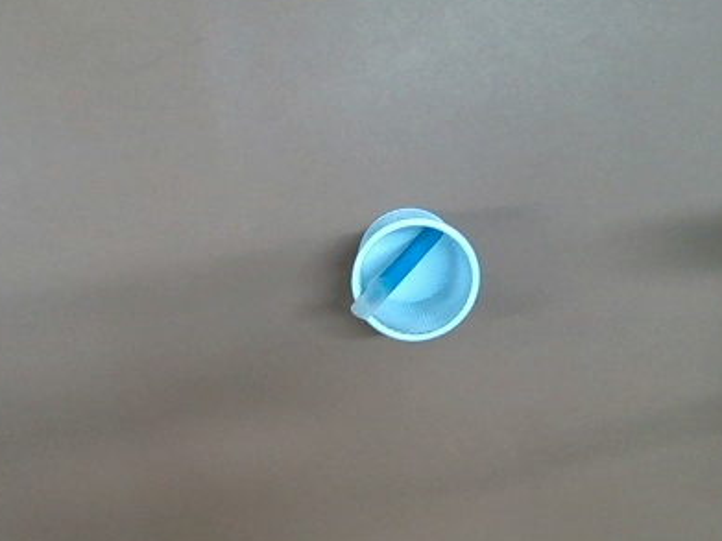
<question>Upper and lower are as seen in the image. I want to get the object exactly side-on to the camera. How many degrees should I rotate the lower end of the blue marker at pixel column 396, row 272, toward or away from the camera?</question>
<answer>Turn it away from the camera by 49 deg.</answer>
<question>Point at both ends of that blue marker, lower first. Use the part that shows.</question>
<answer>column 356, row 315 and column 437, row 229</answer>
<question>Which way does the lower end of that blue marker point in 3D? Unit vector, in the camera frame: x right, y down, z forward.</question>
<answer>x=-0.48, y=0.48, z=-0.73</answer>
